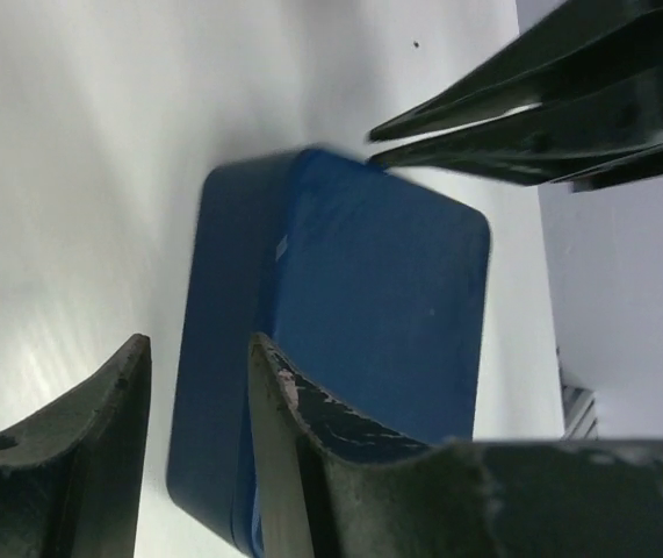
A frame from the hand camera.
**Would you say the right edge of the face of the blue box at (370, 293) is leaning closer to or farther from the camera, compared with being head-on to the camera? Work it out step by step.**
Normal (right, down, forward): (0.74, 0.06, -0.67)
Result: farther

